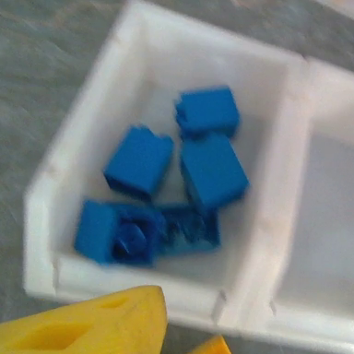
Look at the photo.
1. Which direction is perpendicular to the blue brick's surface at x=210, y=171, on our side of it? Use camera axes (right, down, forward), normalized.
[-0.02, -0.37, -0.93]
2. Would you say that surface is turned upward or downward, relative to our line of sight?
Up.
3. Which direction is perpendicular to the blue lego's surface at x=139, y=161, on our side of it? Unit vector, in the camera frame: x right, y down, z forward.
[0.03, -0.40, -0.92]
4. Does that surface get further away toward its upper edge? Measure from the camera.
Yes.
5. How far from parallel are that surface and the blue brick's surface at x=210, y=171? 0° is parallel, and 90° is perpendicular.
3 degrees.
